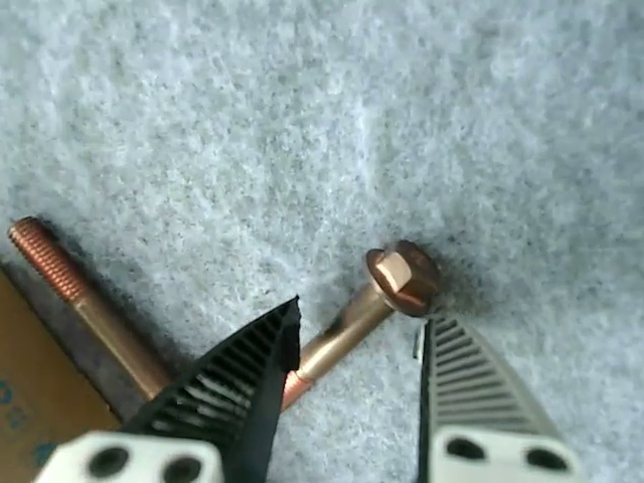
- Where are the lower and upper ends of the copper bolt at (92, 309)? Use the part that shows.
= (162, 389) and (16, 222)
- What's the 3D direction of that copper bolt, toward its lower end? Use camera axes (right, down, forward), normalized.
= (0.61, 0.78, 0.11)
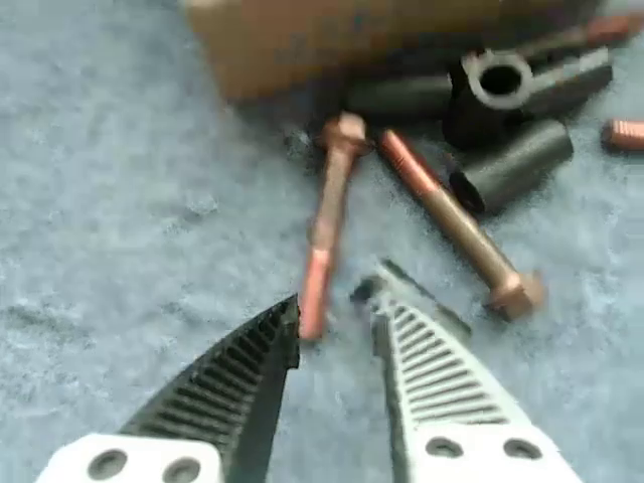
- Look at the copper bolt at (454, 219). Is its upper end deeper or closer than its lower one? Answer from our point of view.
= deeper
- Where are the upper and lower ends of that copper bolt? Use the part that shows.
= (381, 134) and (532, 310)
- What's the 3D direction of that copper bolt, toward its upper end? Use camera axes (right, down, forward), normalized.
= (-0.56, -0.77, 0.29)
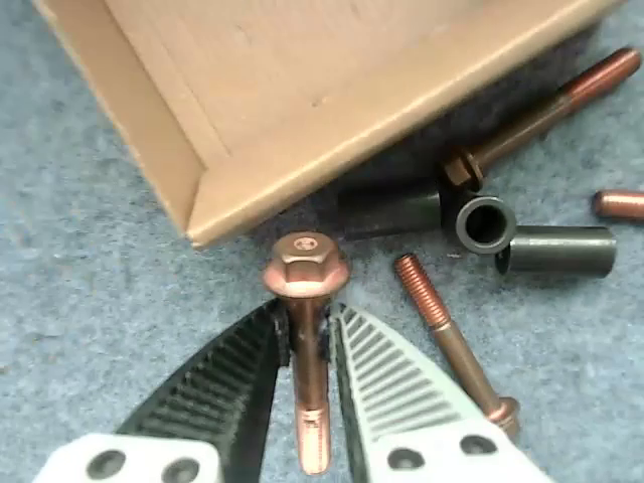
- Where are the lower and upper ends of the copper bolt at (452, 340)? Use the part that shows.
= (511, 437) and (400, 256)
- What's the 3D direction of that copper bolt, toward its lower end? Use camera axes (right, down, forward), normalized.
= (0.52, 0.86, -0.01)
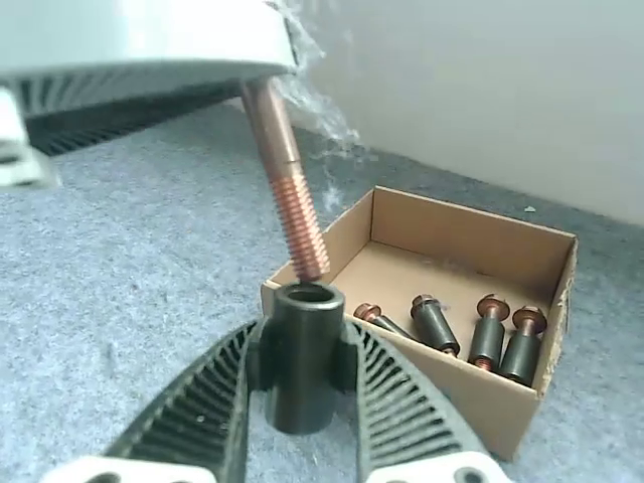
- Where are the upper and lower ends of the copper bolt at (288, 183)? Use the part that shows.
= (256, 79) and (317, 279)
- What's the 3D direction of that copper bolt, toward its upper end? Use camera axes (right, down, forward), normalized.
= (-0.28, -0.95, -0.13)
